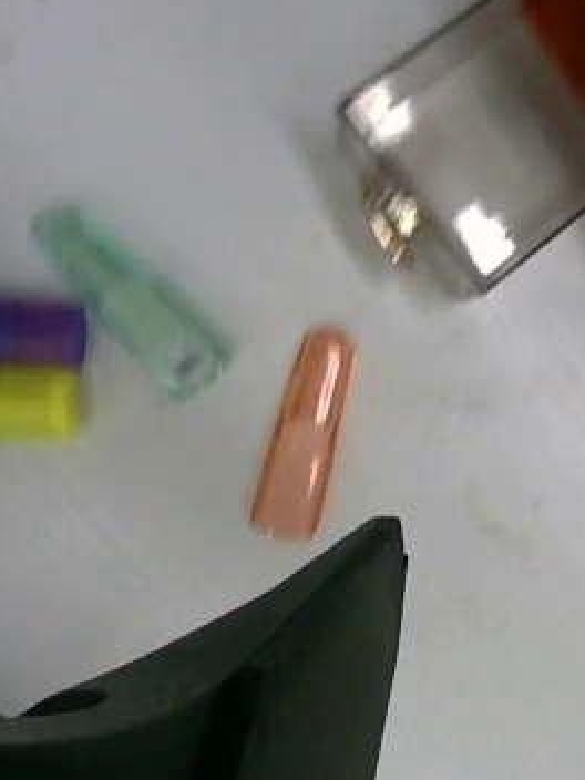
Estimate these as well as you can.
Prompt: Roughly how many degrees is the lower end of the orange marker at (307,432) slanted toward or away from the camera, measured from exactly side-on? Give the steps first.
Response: Ends: lower (278,538); upper (335,328)
Axis, upper to lower (right, down, forward): x=-0.26, y=0.97, z=0.02
Result: Away by 4°

